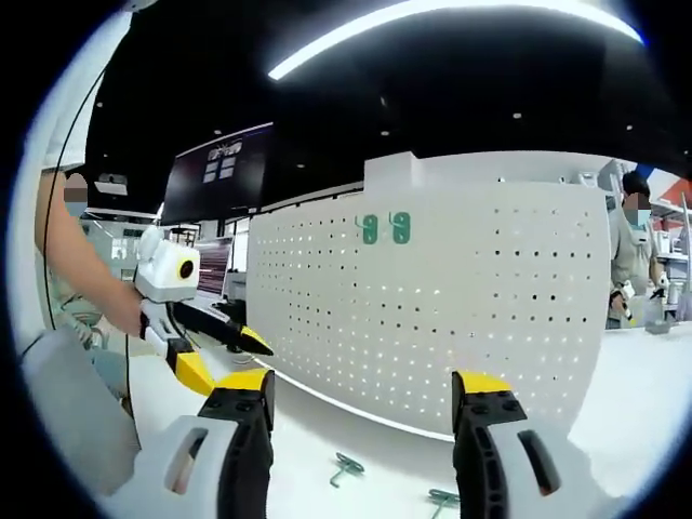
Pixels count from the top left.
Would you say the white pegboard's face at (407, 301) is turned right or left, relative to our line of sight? left
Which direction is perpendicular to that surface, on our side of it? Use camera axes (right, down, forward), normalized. [-0.60, -0.05, -0.80]
